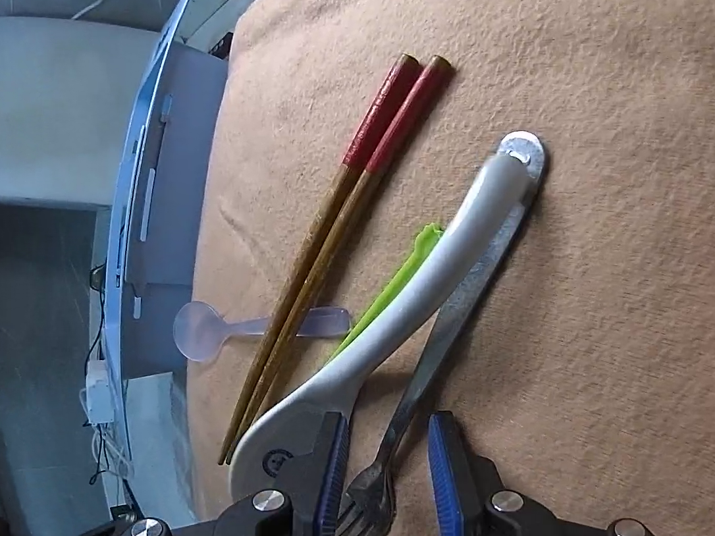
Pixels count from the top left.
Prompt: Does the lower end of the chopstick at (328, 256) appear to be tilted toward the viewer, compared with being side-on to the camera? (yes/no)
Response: no

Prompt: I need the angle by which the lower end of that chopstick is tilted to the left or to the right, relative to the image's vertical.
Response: 28 deg left

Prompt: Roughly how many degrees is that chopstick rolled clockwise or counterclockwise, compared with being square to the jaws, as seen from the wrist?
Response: 30 deg CW

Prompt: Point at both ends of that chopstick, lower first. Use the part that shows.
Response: (227, 462) and (445, 59)

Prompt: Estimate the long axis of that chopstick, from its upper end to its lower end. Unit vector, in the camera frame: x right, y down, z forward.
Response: [-0.47, 0.81, 0.37]

